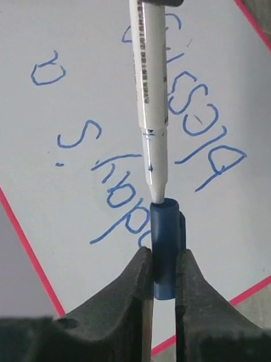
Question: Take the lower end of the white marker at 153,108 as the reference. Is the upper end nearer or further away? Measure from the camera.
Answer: Nearer.

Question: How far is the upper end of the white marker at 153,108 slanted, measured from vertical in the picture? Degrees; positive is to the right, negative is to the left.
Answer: -3

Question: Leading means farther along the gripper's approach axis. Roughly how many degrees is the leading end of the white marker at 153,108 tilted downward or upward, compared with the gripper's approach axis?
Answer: 70° upward.

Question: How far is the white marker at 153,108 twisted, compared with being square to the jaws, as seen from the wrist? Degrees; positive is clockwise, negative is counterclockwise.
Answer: -1

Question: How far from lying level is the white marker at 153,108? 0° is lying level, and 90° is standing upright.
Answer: 6°.

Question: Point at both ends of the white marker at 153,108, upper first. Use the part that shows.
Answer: 148,0 and 158,203

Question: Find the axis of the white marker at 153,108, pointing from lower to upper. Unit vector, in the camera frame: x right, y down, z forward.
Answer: [-0.07, -0.89, -0.45]

